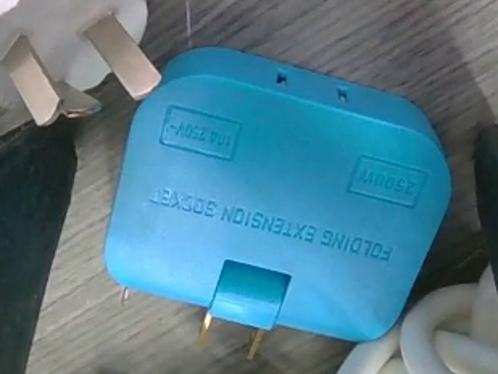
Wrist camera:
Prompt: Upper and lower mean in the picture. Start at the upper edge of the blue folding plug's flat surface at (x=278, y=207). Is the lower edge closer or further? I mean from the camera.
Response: further

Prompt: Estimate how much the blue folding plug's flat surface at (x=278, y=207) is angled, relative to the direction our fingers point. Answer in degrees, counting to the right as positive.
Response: 1

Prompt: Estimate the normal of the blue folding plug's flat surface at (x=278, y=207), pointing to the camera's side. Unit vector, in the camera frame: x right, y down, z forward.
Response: x=-0.03, y=0.46, z=-0.89

